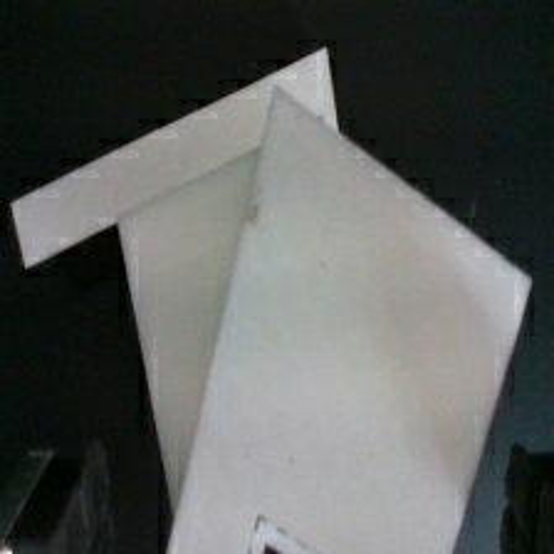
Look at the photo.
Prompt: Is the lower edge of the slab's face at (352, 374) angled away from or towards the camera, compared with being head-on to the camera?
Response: away

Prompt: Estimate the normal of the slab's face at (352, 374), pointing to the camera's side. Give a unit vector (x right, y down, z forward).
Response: (-0.01, 0.18, -0.98)

